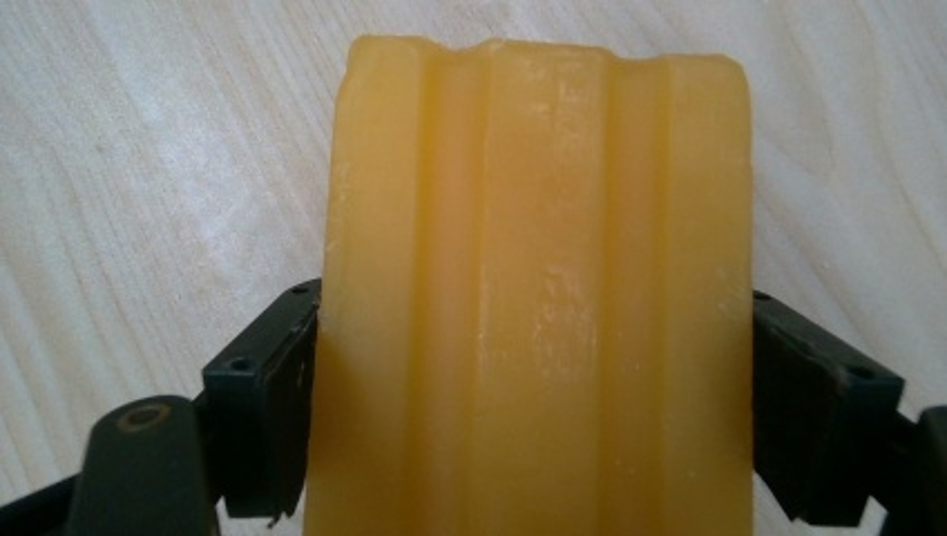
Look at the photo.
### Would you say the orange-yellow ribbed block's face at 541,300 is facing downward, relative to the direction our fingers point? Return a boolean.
false

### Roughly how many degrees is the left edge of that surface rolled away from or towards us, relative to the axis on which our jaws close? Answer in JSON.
{"direction": "away", "degrees": 1}

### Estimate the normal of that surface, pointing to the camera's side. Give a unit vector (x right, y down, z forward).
(0.00, -0.05, -1.00)

